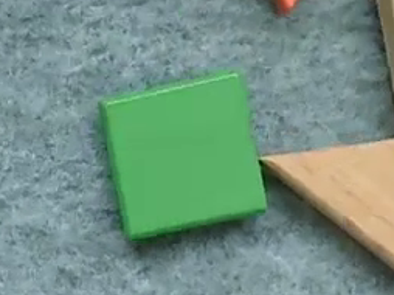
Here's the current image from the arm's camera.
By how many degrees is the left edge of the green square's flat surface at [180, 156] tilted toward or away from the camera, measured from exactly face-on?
toward by 5 degrees
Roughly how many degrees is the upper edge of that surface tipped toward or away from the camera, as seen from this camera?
away by 3 degrees
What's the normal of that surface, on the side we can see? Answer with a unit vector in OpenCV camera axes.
(0.12, -0.07, -0.99)
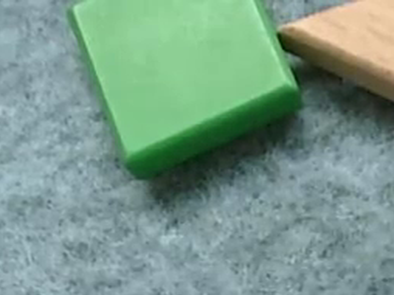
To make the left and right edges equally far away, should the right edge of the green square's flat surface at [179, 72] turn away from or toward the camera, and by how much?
turn it away from the camera by 17 degrees
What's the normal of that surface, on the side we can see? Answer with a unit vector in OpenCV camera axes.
(-0.25, -0.37, -0.90)
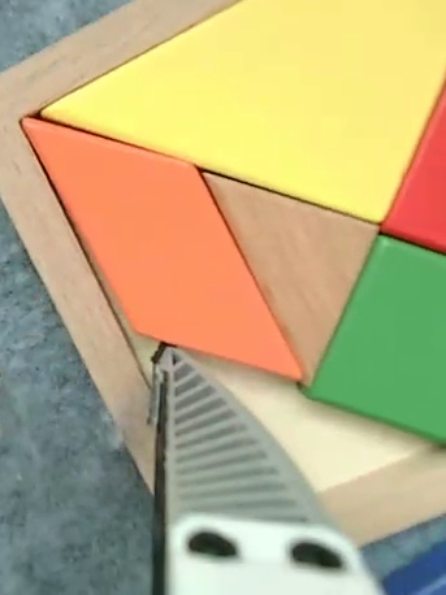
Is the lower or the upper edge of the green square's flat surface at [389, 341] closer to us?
upper
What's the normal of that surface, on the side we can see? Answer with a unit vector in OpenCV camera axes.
(0.17, 0.24, -0.96)
